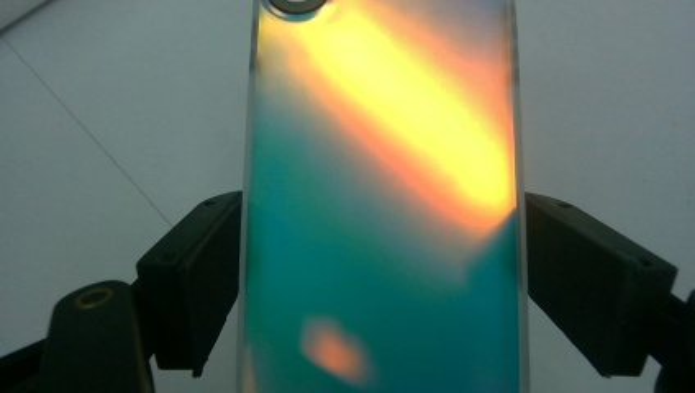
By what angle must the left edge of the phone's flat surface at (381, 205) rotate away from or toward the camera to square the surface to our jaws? Turn it toward the camera by 1 degree
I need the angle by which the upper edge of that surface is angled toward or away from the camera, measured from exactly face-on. Away from the camera by 7 degrees
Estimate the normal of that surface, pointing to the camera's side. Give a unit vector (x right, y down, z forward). [-0.02, -0.14, -0.99]
